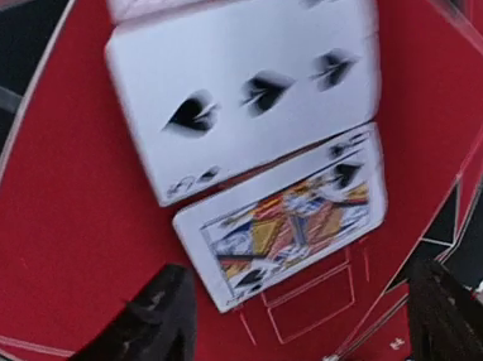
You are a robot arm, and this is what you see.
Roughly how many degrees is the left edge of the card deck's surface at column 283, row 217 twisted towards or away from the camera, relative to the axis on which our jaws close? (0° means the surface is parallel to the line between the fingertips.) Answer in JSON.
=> {"direction": "towards", "degrees": 29}
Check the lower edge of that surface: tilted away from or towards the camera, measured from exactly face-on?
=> Away.
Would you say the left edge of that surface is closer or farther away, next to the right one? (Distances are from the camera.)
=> Closer.
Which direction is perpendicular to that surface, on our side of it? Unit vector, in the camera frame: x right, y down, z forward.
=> x=0.38, y=0.49, z=-0.78
